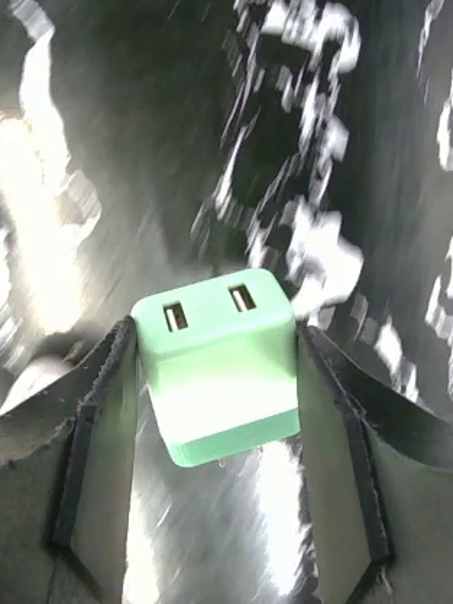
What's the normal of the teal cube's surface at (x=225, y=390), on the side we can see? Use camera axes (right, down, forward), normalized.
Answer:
[0.17, 0.56, -0.81]
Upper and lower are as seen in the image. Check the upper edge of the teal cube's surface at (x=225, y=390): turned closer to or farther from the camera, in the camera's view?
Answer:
Closer
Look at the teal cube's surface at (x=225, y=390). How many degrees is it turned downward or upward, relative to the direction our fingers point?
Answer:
Up by 19°
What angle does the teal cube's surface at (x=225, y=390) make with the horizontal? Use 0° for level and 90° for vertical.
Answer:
13°
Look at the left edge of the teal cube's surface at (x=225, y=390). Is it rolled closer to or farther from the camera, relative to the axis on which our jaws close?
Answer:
Closer
